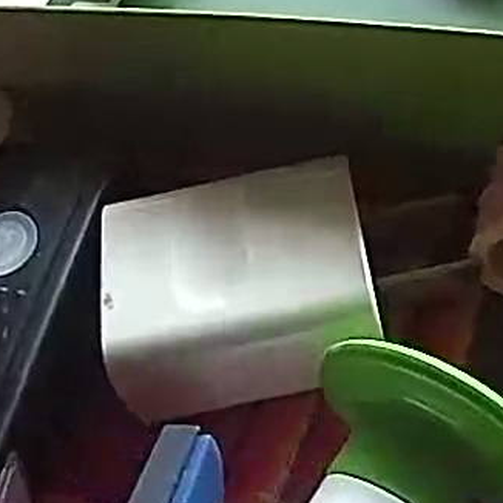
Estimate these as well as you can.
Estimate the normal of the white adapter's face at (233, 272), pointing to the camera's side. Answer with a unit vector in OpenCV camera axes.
x=-0.22, y=-0.58, z=-0.78
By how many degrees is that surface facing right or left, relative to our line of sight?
16 deg left
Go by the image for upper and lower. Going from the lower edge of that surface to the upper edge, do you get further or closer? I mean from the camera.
further
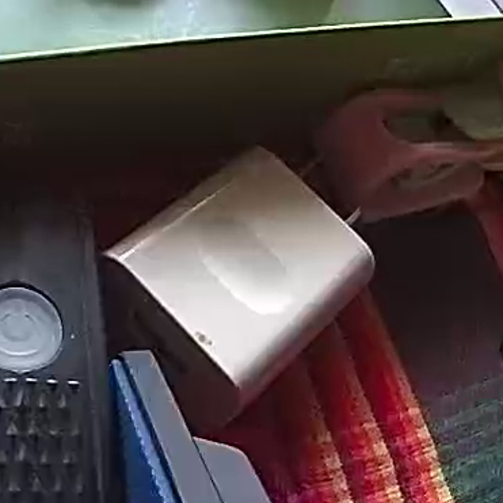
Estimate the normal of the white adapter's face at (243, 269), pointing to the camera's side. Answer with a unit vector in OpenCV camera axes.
x=0.36, y=-0.53, z=-0.77
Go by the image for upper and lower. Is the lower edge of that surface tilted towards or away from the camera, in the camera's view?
towards the camera
